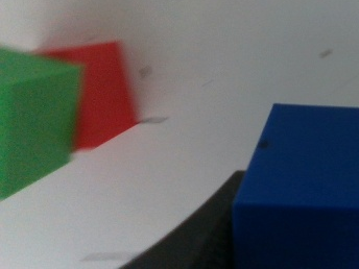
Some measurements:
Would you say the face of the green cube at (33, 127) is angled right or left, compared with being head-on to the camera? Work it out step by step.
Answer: Normal (right, down, forward): [0.92, 0.18, -0.34]
Result: right
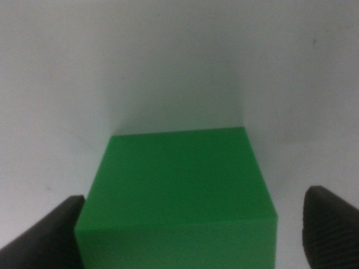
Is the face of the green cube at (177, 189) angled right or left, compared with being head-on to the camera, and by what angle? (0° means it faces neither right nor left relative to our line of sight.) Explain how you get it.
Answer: Normal (right, down, forward): [-0.06, -0.88, -0.47]
Result: 6 degrees left
